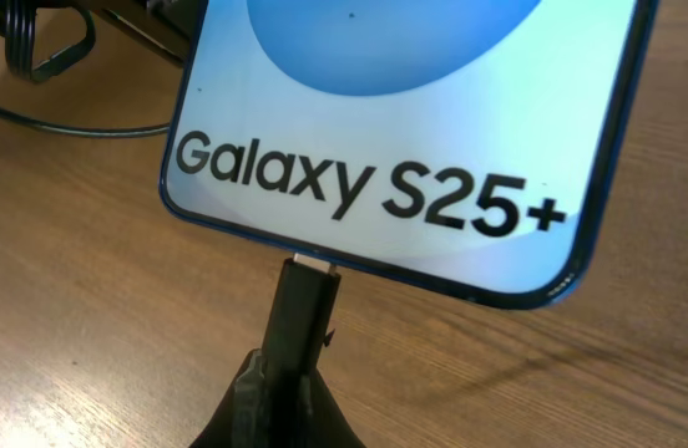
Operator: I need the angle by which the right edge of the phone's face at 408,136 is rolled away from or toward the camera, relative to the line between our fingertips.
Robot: toward the camera by 25°
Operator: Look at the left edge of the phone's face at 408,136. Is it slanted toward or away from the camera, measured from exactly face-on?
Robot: away from the camera
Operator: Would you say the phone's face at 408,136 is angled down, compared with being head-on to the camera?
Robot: no
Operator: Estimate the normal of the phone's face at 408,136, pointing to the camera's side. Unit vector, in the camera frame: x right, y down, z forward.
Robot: x=-0.29, y=-0.13, z=-0.95
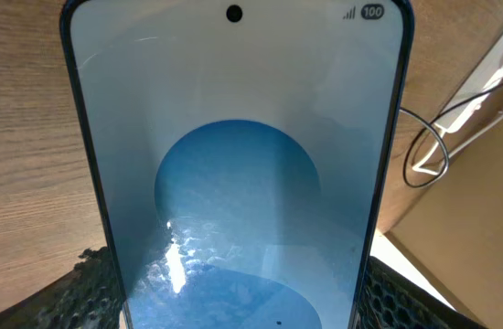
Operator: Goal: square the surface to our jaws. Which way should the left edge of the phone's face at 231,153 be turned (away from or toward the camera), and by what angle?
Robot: 0°
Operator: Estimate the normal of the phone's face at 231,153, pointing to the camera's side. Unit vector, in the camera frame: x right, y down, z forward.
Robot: x=0.03, y=0.36, z=-0.93
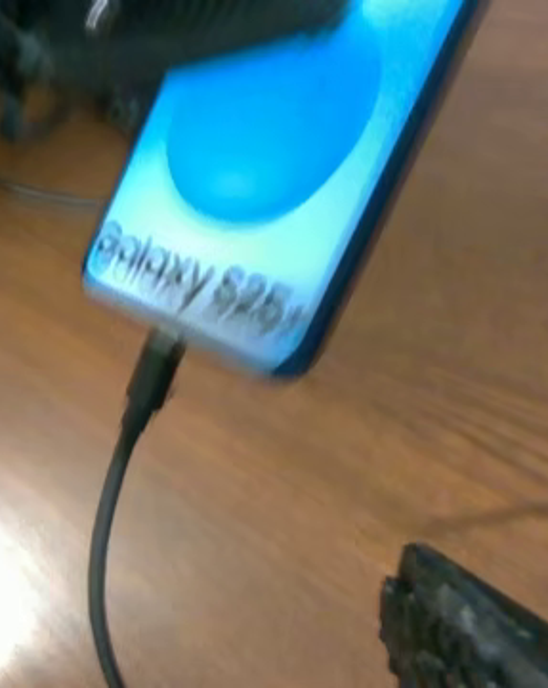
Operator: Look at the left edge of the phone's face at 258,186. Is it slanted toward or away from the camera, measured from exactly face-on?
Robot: away from the camera
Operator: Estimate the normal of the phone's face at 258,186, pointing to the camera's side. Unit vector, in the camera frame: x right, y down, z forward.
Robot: x=-0.46, y=-0.20, z=-0.86
